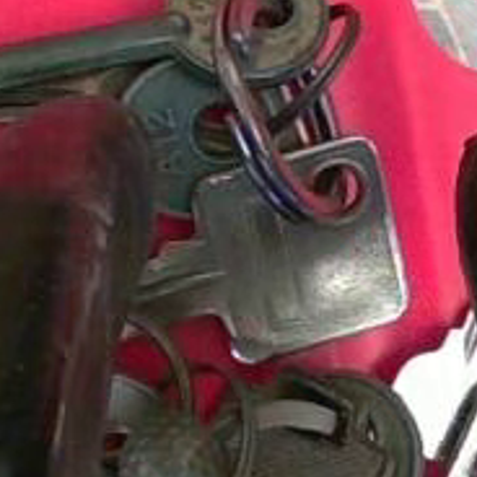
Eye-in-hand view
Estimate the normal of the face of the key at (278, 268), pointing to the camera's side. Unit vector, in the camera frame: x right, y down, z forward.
(0.13, 0.05, -0.99)
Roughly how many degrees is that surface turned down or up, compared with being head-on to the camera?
5 degrees down
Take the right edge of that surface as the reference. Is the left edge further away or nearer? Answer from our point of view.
nearer
